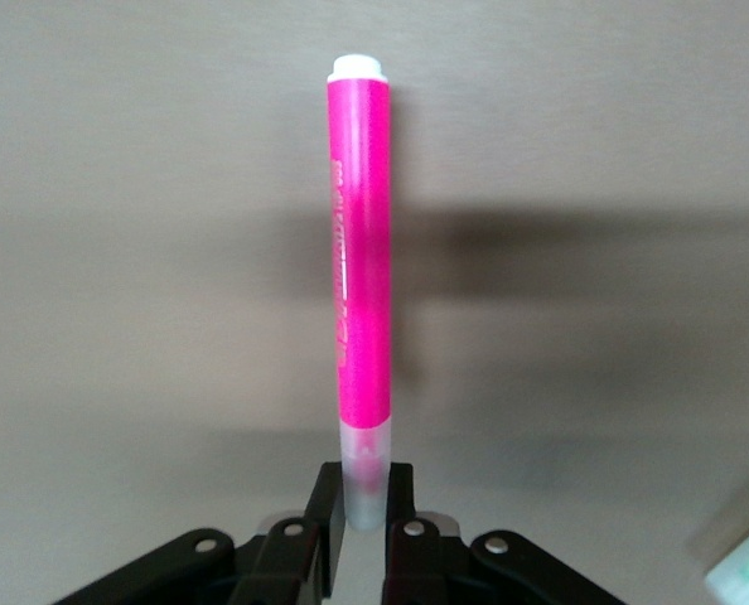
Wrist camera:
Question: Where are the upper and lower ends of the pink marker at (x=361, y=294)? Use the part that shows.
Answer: (x=356, y=54) and (x=367, y=528)

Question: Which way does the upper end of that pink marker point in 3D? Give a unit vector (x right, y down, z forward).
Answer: (-0.01, -0.96, -0.29)

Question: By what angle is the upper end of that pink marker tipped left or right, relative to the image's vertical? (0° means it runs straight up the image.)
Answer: left by 1°

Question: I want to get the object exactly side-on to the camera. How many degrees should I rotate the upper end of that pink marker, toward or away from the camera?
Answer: turn it away from the camera by 20°

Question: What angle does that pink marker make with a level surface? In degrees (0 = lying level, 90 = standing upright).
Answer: 2°

